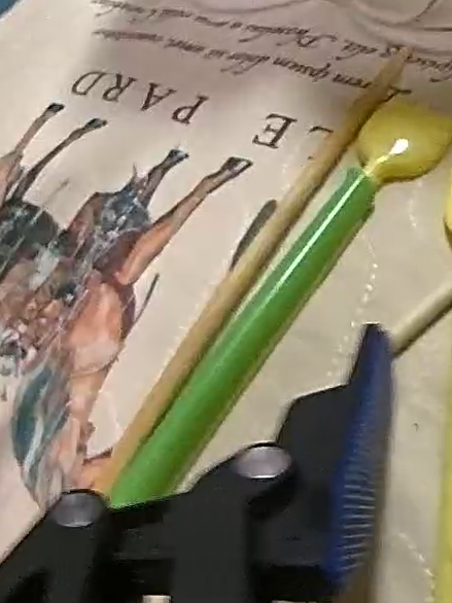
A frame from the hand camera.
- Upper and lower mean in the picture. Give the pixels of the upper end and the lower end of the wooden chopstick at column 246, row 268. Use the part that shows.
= column 408, row 52 and column 101, row 491
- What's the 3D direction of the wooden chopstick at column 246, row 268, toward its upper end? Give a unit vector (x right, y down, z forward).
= x=0.56, y=-0.79, z=0.26
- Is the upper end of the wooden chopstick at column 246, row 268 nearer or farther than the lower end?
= farther
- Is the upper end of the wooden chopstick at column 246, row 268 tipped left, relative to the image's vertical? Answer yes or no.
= no
